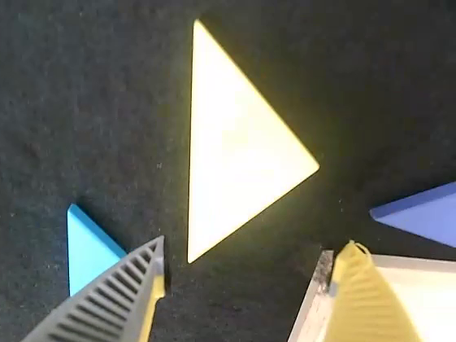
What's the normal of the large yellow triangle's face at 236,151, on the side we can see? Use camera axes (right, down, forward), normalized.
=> (0.08, 0.45, -0.89)
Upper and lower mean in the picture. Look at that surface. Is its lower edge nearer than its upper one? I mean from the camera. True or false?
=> false
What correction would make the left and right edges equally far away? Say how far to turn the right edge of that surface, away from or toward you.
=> turn it toward me by 6°
